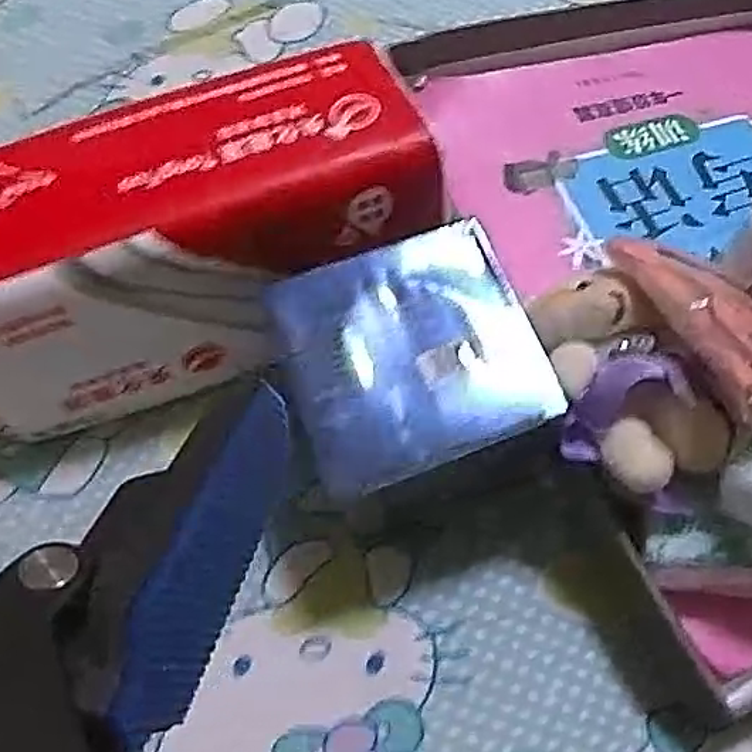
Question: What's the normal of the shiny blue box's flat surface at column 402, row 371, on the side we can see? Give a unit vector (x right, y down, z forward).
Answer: [-0.02, -0.39, -0.92]

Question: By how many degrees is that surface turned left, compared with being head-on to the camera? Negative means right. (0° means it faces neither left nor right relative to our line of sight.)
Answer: 0

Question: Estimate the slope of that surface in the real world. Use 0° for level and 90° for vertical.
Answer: 4°

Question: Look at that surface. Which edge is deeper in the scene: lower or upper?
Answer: the upper edge

